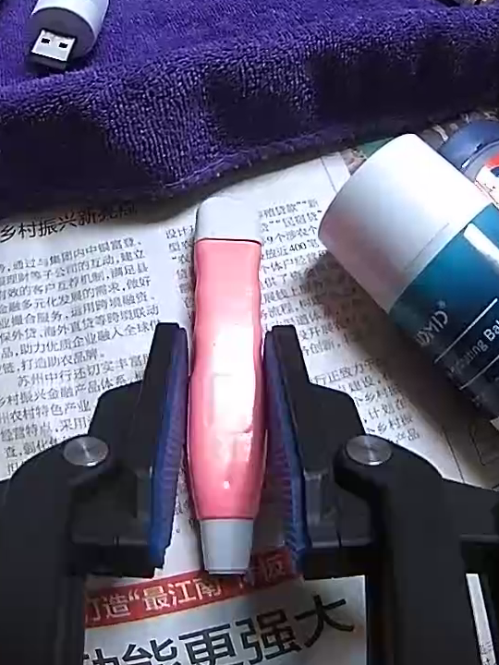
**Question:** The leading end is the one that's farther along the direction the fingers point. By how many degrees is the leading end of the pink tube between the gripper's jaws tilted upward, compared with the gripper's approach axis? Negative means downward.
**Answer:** 41

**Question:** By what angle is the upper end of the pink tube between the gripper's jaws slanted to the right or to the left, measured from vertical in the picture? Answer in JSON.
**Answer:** {"direction": "none", "degrees": 0}

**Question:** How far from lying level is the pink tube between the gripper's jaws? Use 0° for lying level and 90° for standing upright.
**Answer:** 2 degrees.

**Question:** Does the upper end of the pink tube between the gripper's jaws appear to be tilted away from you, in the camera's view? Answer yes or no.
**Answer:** Yes.

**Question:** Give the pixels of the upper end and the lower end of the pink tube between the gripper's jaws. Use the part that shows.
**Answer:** (x=224, y=196) and (x=227, y=573)

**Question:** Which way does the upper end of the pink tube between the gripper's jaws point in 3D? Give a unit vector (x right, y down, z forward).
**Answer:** (-0.03, -0.93, 0.36)

